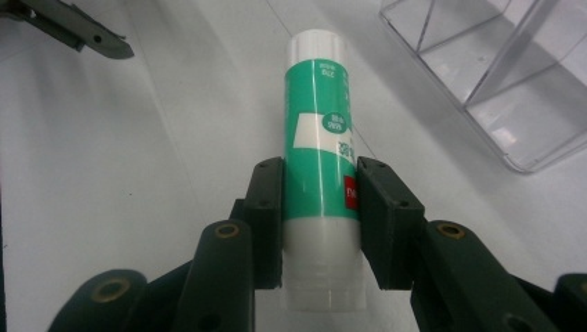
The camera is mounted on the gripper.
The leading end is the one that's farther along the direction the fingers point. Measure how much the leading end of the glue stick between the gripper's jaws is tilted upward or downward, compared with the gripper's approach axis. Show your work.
Ends: upper (316,30); lower (323,310)
Axis, lower to upper (right, down, forward): x=0.01, y=-0.94, z=0.35
Fingers: x=-0.01, y=-0.31, z=0.95
Result: 51° up
